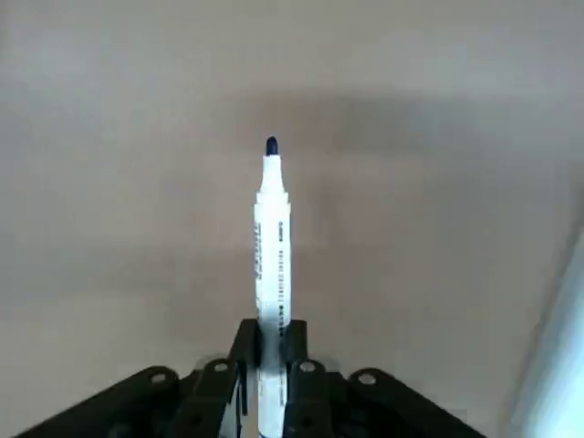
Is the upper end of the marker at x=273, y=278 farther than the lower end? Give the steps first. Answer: Ends: upper x=274, y=137; lower x=272, y=437
Axis, lower to upper (right, down, forward): x=0.01, y=-1.00, z=-0.09
Result: No.
